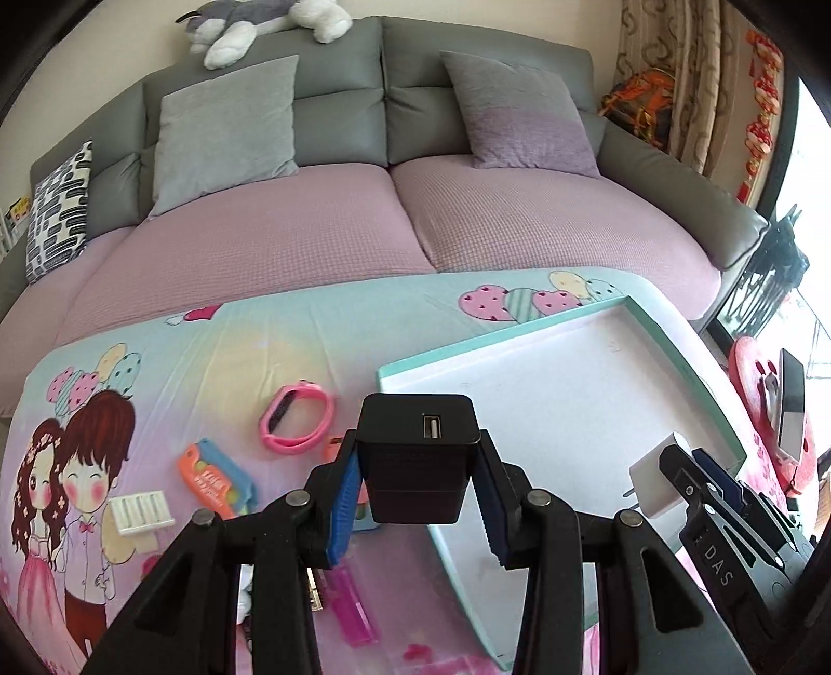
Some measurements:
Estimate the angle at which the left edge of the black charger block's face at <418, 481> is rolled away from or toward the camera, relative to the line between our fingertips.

1 deg away

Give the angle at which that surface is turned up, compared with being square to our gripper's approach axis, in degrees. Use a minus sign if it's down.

-8

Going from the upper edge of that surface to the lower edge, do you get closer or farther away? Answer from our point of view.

Farther away

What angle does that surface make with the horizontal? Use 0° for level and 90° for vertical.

62 deg

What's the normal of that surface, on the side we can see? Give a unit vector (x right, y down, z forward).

x=-0.01, y=0.34, z=-0.94

